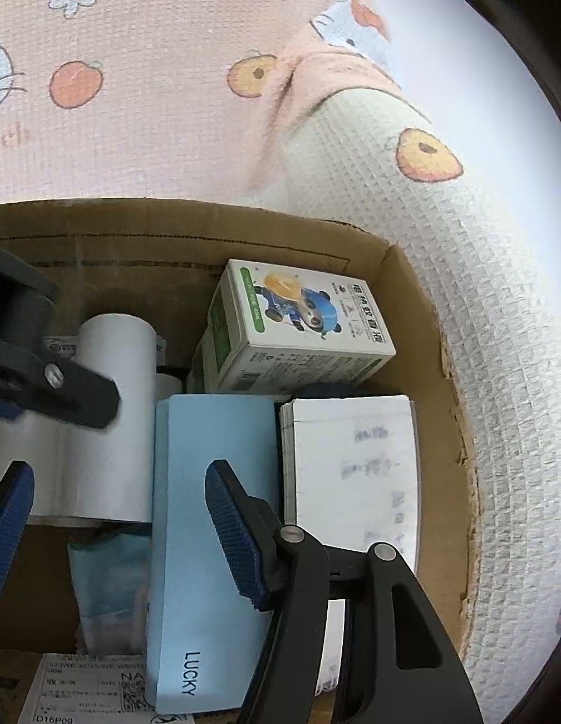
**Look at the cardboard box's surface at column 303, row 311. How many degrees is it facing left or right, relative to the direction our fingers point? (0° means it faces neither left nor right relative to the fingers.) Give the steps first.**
Normal (right, down, forward): (0.40, -0.48, -0.78)
Fingers: (-0.46, -0.23, 0.86)
Result: Left by 2 deg.

